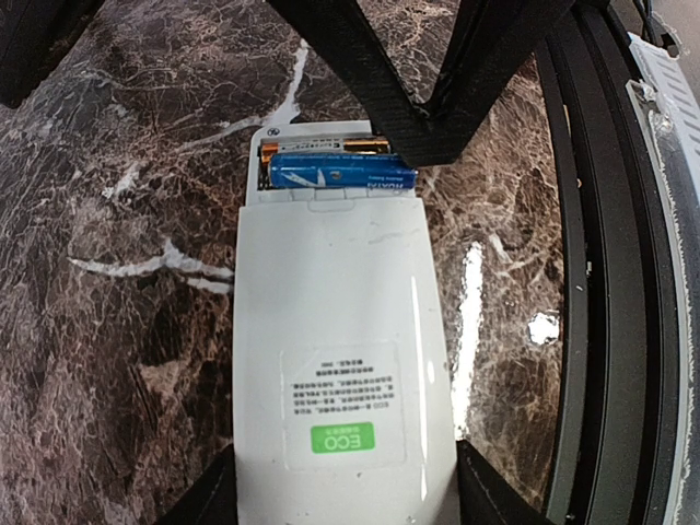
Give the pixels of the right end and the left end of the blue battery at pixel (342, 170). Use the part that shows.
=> (416, 173) and (269, 170)
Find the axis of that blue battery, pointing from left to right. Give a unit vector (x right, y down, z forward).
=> x=1.00, y=0.02, z=0.00
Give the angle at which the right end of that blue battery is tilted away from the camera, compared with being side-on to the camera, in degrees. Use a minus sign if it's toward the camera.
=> -2
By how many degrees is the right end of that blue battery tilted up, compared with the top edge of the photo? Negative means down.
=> -1
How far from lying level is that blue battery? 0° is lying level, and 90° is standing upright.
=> 0°
